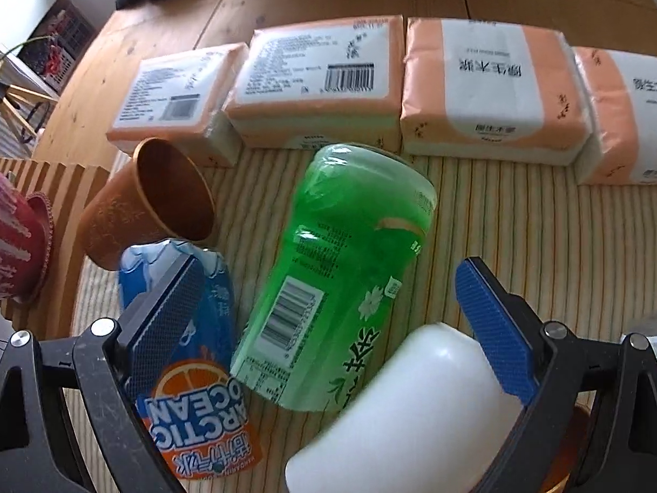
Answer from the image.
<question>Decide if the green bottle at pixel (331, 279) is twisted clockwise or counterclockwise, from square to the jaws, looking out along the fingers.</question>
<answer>clockwise</answer>
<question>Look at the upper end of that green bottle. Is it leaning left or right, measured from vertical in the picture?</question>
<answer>right</answer>
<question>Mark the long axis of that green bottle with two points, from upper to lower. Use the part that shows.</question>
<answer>(378, 150) and (280, 405)</answer>
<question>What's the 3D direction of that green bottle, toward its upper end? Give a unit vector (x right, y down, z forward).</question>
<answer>(0.35, -0.94, 0.02)</answer>
